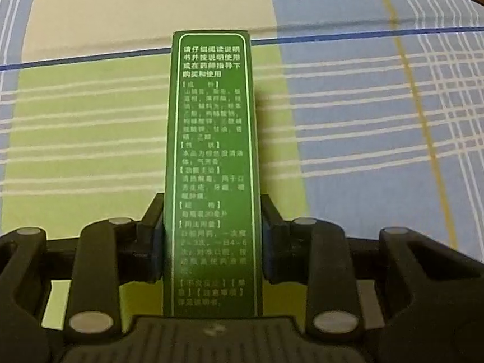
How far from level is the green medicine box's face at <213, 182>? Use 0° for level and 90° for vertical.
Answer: 3 deg
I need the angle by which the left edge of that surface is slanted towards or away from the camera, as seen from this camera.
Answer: 2 deg towards the camera
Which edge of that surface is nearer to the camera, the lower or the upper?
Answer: The lower edge
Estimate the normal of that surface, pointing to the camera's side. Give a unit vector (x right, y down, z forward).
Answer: [0.09, -0.25, -0.96]
